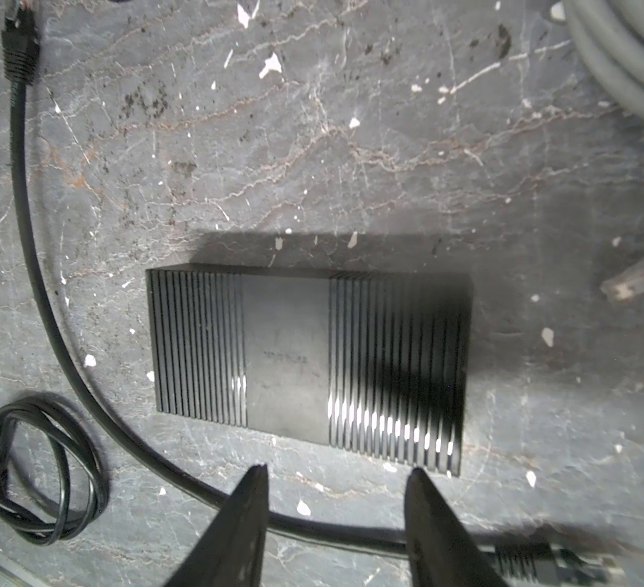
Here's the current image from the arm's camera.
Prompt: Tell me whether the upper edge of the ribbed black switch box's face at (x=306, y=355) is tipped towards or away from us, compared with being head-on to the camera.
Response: towards

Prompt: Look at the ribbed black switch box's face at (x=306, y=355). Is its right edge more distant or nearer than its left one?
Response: nearer

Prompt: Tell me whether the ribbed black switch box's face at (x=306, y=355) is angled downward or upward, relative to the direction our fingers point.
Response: up

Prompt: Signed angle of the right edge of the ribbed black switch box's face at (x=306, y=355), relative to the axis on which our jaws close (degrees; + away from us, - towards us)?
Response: -19

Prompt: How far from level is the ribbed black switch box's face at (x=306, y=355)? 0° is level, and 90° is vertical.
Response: 0°

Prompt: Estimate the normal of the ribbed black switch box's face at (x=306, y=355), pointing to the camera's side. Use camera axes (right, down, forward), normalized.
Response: (-0.36, 0.16, -0.92)

